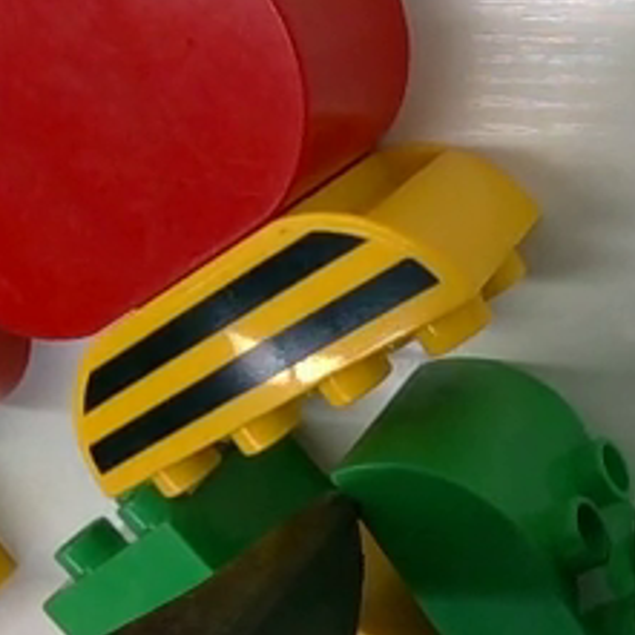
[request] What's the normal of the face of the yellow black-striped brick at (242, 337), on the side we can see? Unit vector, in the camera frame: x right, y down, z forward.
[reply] [-0.40, 0.39, -0.83]
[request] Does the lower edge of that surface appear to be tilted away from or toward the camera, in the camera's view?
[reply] away
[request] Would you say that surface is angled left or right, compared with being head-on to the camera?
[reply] left
